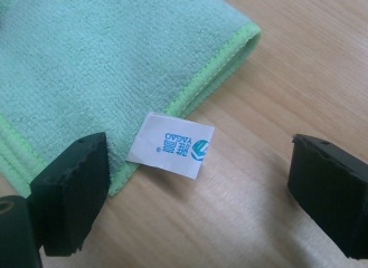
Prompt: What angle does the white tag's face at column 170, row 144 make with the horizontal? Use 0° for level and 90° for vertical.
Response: 14°

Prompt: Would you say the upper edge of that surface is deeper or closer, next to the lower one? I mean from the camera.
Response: Deeper

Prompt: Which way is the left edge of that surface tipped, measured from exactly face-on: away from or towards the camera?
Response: Away

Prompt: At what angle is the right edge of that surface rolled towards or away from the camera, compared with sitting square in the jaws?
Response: 12° towards

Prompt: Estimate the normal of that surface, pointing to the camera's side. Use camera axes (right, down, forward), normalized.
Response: [-0.18, -0.27, -0.95]

